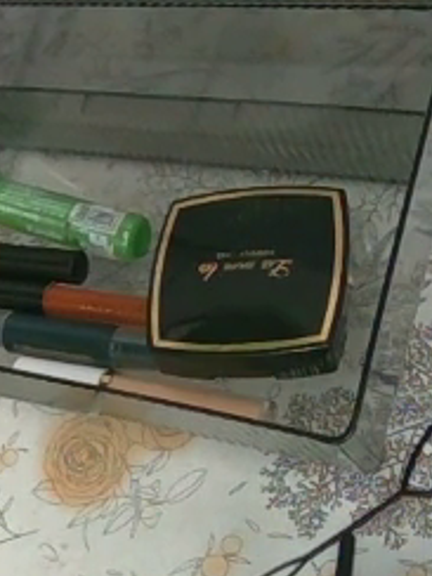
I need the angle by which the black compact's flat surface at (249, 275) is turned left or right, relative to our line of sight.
Left by 14°.
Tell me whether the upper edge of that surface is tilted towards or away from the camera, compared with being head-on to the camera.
Away.
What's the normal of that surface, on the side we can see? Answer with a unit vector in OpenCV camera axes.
[-0.23, -0.52, -0.82]
